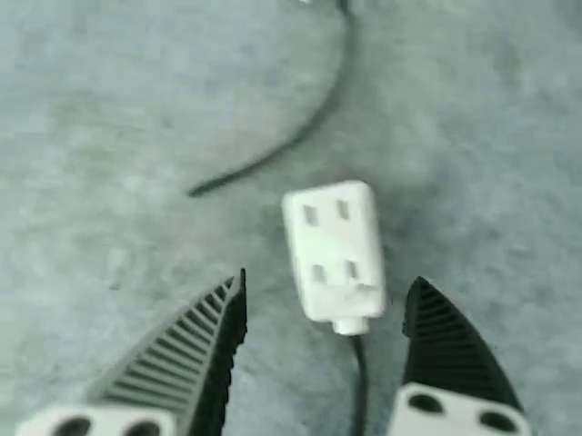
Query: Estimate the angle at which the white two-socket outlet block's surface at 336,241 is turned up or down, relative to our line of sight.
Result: 4° up
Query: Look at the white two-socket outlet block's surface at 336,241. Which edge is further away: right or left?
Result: the left edge
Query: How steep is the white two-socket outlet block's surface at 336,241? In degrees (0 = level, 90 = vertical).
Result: 2°
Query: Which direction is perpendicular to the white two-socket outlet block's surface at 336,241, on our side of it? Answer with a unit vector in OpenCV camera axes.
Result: [-0.28, -0.13, -0.95]
